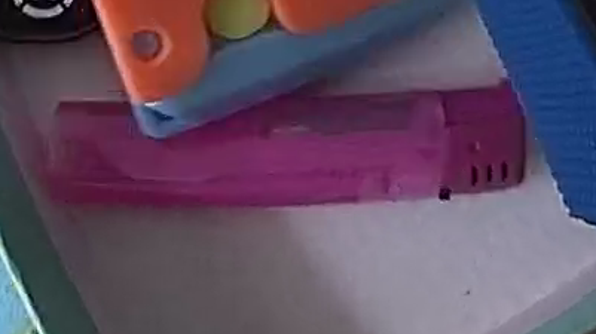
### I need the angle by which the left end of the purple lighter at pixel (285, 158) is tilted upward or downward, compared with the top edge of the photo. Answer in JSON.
{"direction": "down", "degrees": 5}

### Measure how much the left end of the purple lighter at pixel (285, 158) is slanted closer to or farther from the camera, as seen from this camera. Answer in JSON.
{"direction": "farther", "degrees": 1}

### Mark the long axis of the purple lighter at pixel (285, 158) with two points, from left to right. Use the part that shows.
(43, 169) and (525, 123)

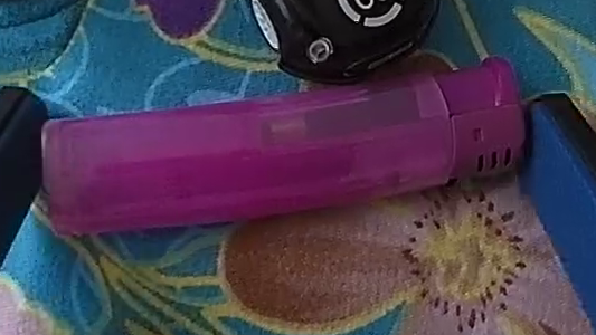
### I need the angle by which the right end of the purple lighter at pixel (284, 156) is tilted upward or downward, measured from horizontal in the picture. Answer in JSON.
{"direction": "up", "degrees": 9}

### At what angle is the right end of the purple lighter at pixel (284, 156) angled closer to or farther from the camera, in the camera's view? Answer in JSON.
{"direction": "farther", "degrees": 7}

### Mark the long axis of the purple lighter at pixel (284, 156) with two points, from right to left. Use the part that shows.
(522, 106) and (43, 185)

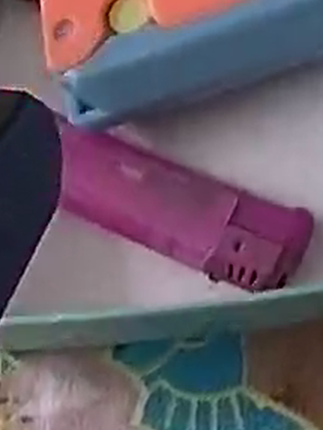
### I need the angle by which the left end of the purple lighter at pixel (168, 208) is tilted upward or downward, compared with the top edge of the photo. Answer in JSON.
{"direction": "up", "degrees": 25}

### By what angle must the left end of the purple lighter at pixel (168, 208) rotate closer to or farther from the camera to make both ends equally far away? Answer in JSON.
{"turn": "closer", "degrees": 29}

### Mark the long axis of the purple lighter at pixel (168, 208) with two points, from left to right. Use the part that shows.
(37, 144) and (301, 266)

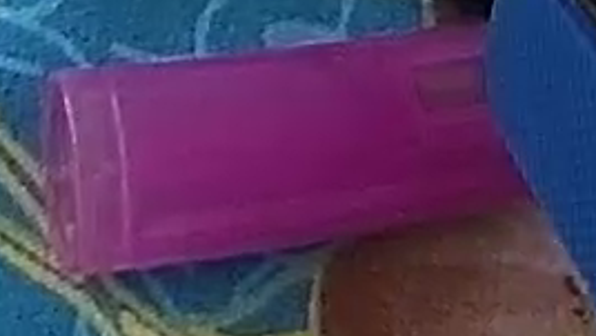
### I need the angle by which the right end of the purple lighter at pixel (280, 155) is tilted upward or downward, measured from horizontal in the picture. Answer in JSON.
{"direction": "up", "degrees": 10}

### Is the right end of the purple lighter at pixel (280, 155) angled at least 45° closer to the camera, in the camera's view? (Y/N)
N

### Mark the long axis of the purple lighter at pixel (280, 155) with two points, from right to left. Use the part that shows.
(512, 108) and (45, 190)

